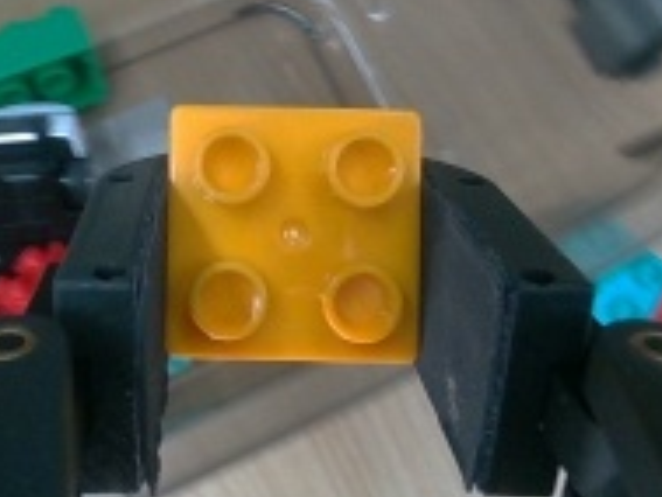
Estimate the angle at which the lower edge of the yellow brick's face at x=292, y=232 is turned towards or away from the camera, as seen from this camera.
towards by 1 deg
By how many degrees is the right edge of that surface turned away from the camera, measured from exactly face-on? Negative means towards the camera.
3
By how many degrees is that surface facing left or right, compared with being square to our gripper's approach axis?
left by 3 deg
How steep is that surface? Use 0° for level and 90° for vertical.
11 deg
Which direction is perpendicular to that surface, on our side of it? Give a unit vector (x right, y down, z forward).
[0.10, 0.01, -0.99]
